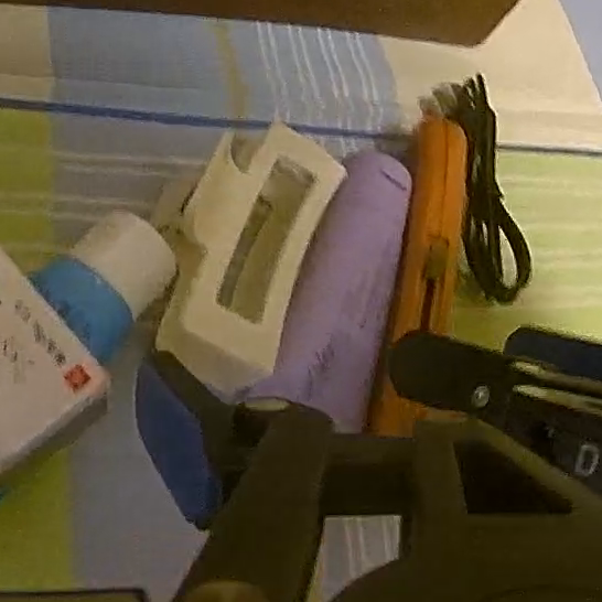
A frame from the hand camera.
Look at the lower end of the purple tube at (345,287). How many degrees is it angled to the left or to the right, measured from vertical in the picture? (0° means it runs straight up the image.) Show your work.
Ends: lower (311,423); upper (373,150)
Result: 13 degrees left
